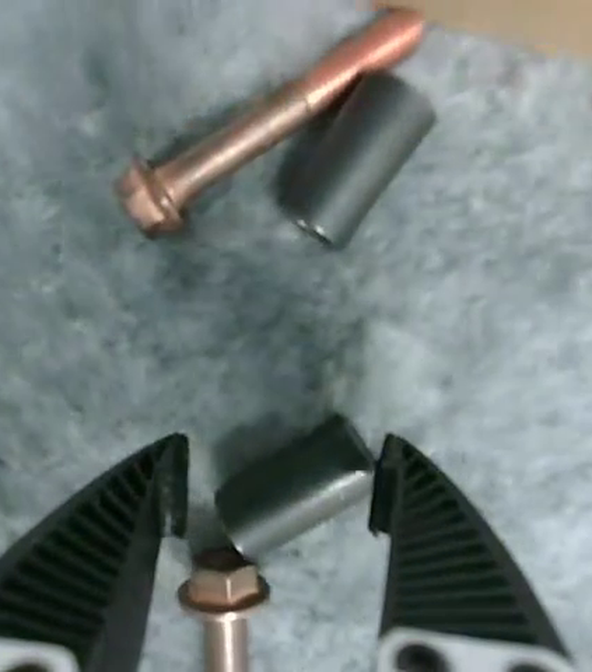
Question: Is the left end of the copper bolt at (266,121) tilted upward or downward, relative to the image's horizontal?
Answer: downward

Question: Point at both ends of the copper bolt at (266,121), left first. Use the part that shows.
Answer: (130,216) and (420,14)

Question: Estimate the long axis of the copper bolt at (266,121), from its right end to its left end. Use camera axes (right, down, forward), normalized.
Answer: [-0.82, 0.57, -0.05]

